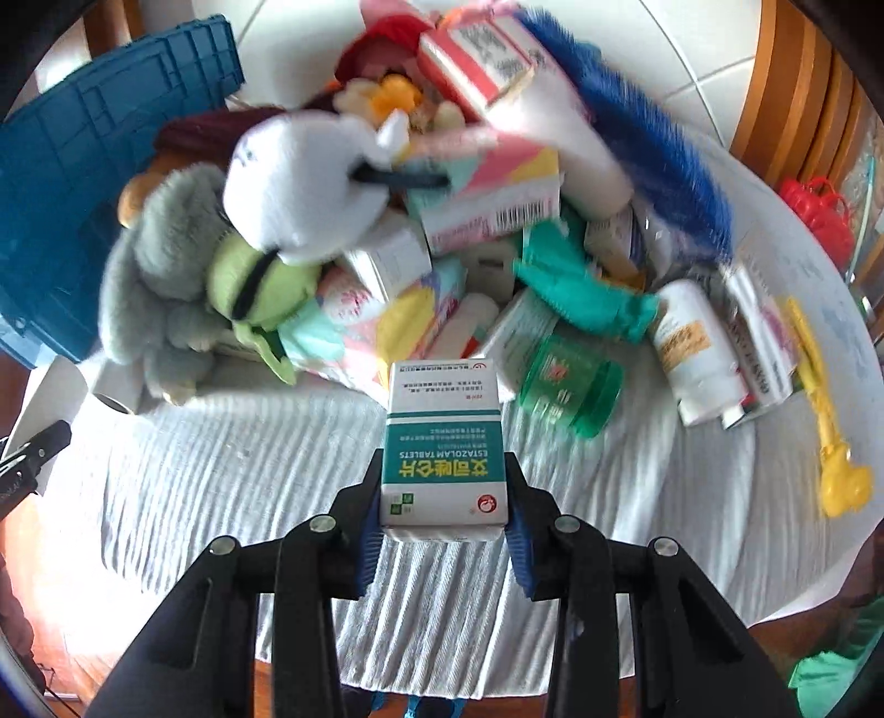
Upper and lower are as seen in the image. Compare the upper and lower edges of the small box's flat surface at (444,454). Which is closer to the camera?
Lower
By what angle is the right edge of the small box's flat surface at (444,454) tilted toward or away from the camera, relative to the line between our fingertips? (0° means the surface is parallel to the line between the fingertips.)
4 degrees toward
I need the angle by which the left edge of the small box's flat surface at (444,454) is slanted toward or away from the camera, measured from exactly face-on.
3 degrees away
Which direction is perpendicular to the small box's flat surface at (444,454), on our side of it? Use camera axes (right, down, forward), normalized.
(-0.06, -0.60, -0.80)
